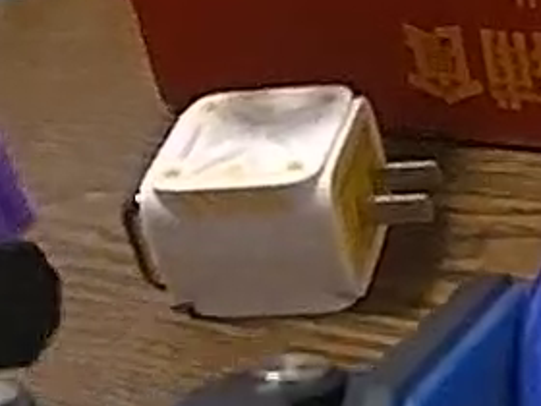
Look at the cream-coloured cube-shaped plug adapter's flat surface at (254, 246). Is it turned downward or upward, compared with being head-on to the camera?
Down
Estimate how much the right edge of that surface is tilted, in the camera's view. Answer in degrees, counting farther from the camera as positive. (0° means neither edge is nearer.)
-18
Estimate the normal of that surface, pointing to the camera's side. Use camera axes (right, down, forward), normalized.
x=-0.25, y=0.52, z=-0.81
